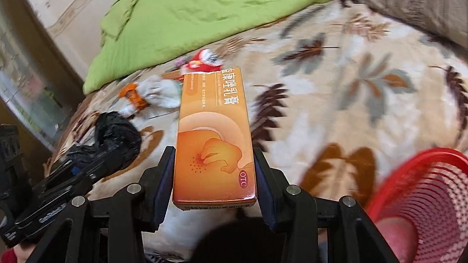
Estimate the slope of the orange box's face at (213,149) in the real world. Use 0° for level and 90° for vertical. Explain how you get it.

Normal (right, down, forward): [0.00, -0.42, -0.91]
Up: [-0.36, -0.62, -0.69]
Result: 27 degrees

